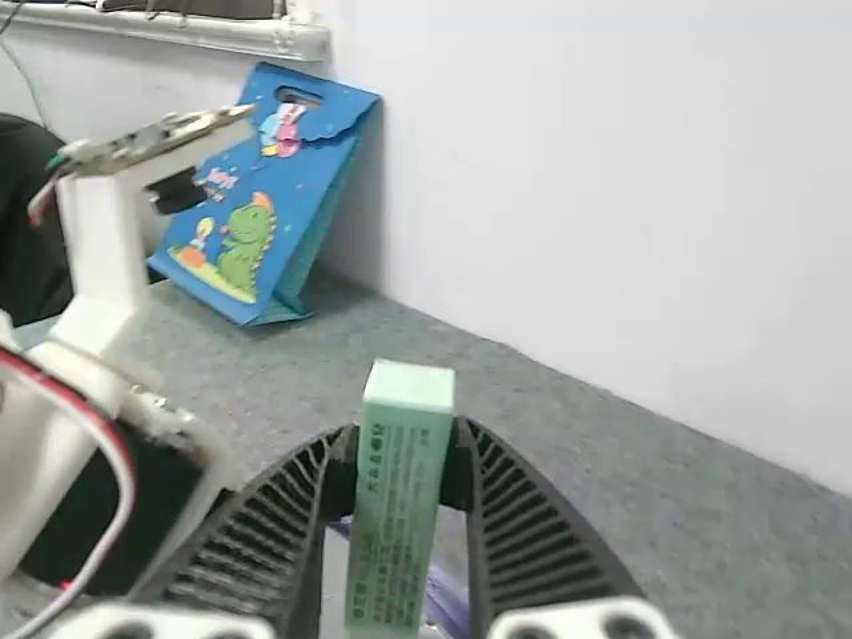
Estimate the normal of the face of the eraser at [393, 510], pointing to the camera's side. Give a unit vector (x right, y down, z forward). x=0.04, y=0.44, z=-0.90
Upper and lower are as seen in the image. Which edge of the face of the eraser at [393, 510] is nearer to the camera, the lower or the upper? the upper edge
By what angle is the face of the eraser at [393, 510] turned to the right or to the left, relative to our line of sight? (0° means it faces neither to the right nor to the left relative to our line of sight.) 0°
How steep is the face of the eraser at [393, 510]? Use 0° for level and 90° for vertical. 87°
